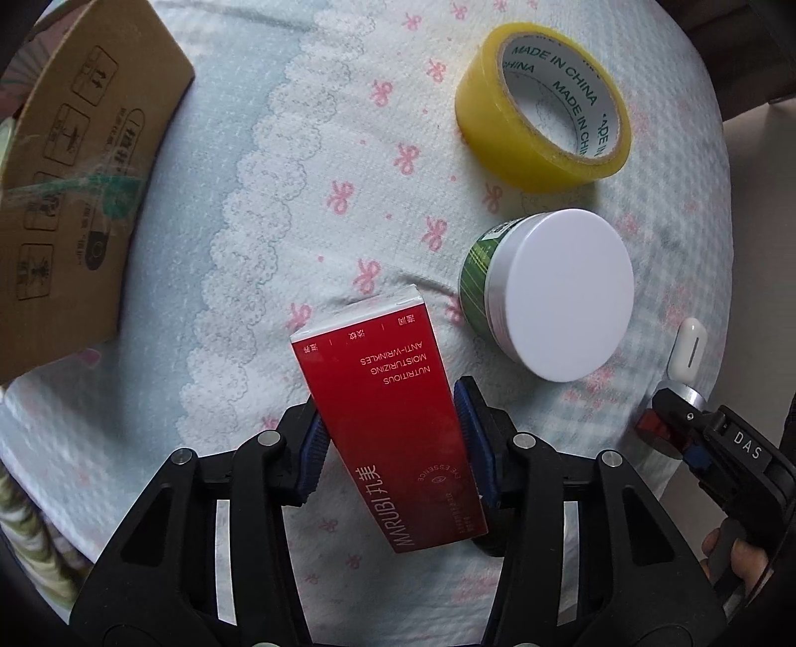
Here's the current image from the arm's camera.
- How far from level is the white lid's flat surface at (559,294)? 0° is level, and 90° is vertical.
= 2 degrees.
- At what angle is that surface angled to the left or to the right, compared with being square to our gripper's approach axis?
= To the right by 6 degrees.
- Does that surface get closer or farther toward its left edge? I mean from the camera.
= Closer.
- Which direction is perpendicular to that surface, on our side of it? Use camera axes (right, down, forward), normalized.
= (0.12, 0.17, -0.98)
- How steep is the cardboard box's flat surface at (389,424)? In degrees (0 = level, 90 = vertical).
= 8 degrees.
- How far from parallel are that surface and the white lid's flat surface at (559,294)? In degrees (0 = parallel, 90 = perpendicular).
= 6 degrees.
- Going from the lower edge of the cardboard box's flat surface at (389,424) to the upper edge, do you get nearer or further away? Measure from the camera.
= Nearer.
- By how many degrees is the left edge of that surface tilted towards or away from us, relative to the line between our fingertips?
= 0 degrees.
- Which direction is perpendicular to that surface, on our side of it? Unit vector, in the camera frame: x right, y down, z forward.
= (0.01, 0.17, -0.99)
